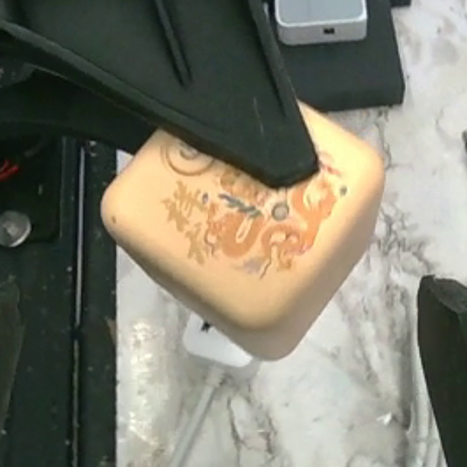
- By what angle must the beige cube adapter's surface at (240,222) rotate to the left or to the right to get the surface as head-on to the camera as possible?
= turn it right by 5°
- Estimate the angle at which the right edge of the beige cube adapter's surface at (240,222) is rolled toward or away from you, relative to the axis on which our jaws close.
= toward by 3°
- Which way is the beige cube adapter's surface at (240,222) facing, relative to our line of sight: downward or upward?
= up
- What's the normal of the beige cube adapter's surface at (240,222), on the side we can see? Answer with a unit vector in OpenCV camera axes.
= (-0.09, -0.29, -0.95)
